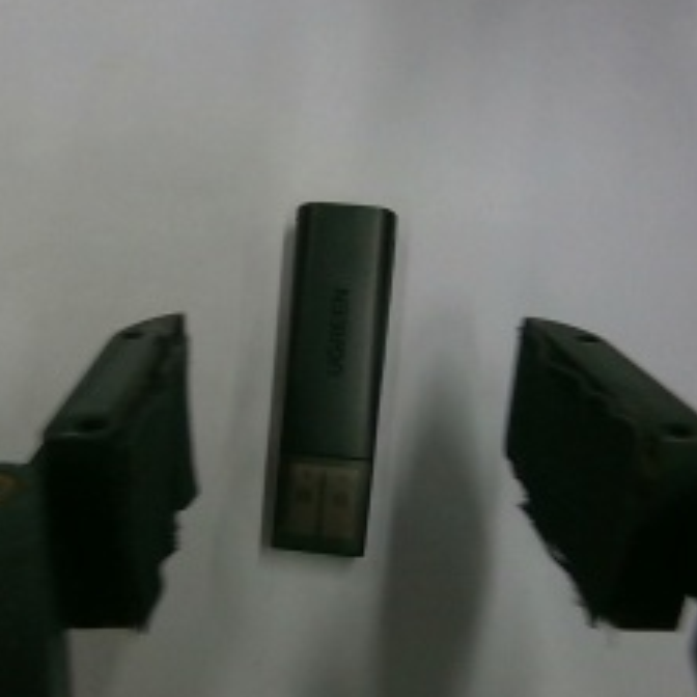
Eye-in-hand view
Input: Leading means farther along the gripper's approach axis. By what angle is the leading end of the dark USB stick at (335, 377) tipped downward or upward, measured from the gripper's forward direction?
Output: Upward by 62°.
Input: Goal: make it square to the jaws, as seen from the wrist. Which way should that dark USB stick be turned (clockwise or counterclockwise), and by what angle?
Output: Turn it counterclockwise by 7°.
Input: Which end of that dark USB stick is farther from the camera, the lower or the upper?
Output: The upper end.
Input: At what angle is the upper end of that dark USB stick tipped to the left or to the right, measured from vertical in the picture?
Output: To the right by 6°.
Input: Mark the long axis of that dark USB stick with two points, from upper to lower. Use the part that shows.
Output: (353, 205) and (317, 552)
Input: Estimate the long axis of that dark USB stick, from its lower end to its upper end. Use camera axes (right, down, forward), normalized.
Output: [0.10, -0.98, 0.18]
